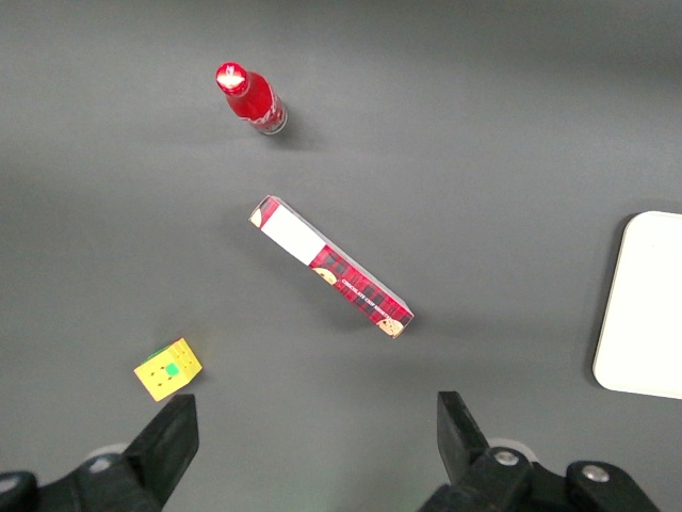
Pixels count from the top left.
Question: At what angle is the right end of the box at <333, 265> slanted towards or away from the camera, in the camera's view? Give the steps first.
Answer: Ends: right <406, 325>; left <259, 205>
Axis, left to right (right, down, forward): (0.77, 0.63, 0.01)
Result: 1 deg away

